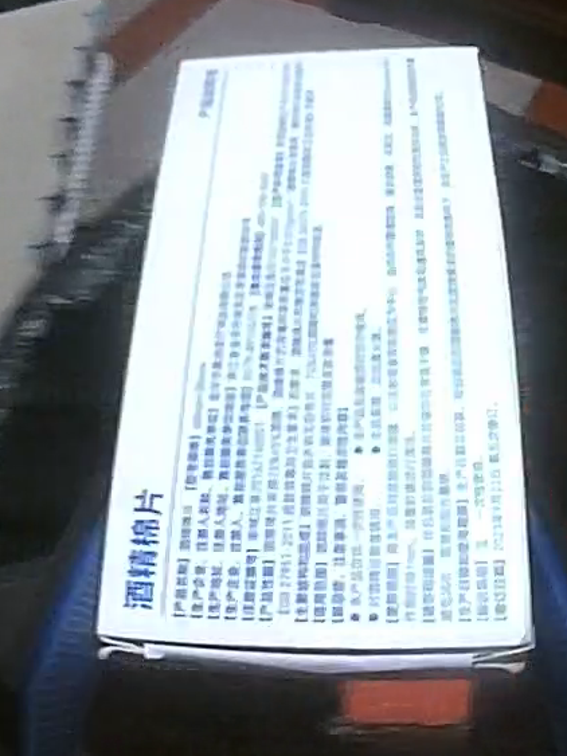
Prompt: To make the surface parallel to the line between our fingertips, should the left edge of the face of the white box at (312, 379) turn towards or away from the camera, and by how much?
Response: Turn it towards the camera by 6 degrees.

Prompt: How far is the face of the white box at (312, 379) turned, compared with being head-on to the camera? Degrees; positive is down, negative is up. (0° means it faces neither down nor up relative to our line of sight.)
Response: -25

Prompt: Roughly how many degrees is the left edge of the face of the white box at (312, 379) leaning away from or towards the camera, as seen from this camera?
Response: Away by 6 degrees.

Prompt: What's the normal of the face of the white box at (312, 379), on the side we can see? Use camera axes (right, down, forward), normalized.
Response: (-0.13, -0.43, -0.89)

